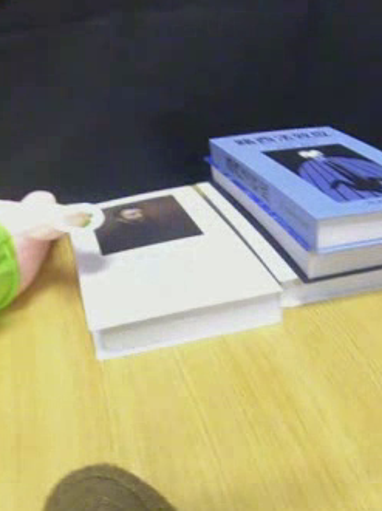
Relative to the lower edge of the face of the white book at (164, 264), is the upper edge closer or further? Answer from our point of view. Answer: further
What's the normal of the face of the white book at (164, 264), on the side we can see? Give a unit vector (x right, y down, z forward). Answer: [-0.13, -0.85, -0.51]
